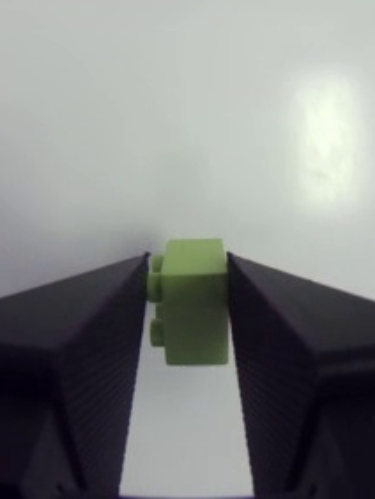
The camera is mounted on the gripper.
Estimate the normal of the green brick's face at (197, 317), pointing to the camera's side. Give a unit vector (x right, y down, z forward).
x=0.00, y=0.43, z=-0.90
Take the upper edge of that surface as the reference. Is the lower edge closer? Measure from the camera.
No.
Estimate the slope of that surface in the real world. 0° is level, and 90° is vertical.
16 degrees.
